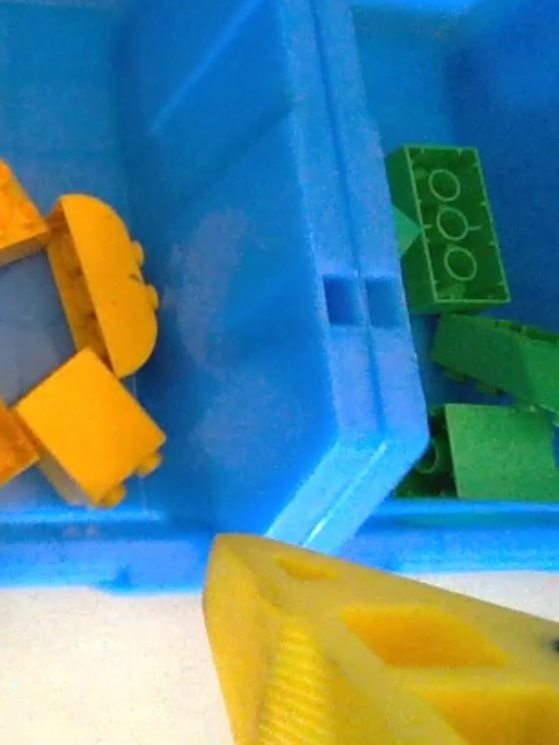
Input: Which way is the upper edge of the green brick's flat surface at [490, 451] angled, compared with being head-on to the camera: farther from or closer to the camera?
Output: Farther from the camera.
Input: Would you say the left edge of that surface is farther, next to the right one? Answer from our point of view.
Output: No.
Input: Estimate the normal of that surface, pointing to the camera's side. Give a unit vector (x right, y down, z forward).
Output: (0.51, -0.18, -0.84)
